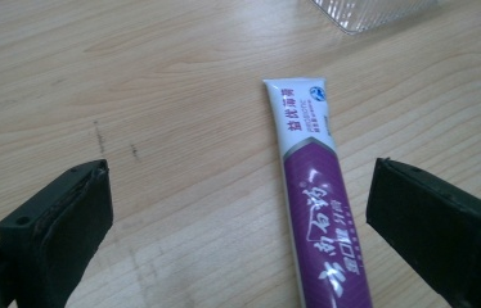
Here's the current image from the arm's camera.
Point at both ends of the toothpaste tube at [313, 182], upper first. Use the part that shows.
[292, 72] and [337, 307]
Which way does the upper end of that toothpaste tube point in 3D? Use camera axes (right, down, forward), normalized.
(-0.04, -0.85, 0.53)
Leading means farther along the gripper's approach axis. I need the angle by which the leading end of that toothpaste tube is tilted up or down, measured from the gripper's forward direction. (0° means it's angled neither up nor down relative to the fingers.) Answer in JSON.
{"direction": "up", "degrees": 40}
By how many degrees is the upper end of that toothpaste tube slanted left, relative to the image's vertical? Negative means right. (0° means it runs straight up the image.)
11
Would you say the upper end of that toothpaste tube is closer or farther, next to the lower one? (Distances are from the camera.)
farther
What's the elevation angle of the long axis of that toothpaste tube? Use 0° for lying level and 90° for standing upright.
3°
